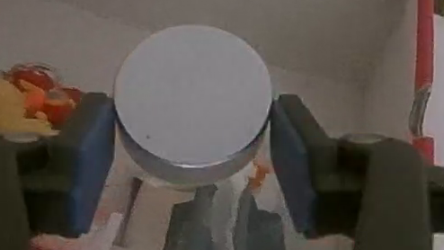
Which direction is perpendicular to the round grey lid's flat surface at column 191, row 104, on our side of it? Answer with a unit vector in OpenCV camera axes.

[-0.01, -0.41, -0.91]

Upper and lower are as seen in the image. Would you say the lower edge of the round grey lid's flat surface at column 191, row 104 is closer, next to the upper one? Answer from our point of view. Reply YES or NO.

YES

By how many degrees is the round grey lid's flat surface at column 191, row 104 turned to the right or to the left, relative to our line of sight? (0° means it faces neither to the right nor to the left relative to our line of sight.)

3 degrees left

